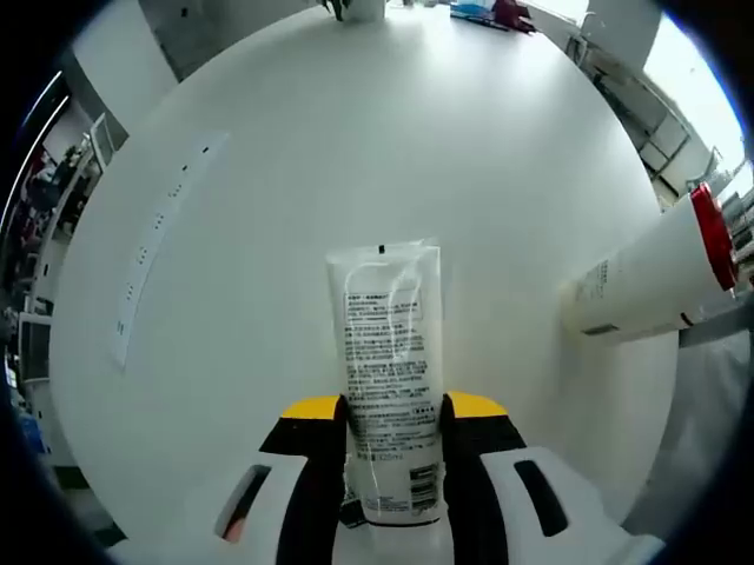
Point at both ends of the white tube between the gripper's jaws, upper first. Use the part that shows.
x=372, y=246 and x=412, y=525
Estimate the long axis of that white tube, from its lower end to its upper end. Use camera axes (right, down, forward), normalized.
x=-0.13, y=-0.99, z=-0.02
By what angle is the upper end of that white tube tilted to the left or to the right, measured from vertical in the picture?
Left by 8°.
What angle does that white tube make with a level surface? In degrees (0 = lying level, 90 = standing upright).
20°.
